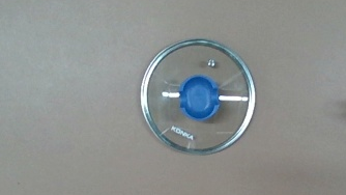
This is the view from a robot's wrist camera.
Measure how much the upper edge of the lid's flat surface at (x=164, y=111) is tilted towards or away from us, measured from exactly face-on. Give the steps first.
Normal (right, down, forward): (-0.03, -0.05, -1.00)
Result: 1 degree away.
